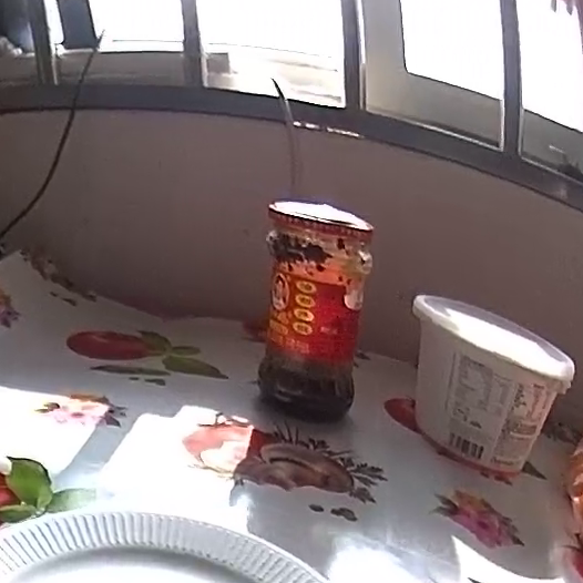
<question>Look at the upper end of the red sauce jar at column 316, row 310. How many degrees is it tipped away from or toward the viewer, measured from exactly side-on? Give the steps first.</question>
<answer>Ends: upper column 320, row 203; lower column 305, row 418
Axis, lower to upper (right, down, forward): [0.11, -0.97, -0.21]
Result: toward the viewer by 14 degrees</answer>
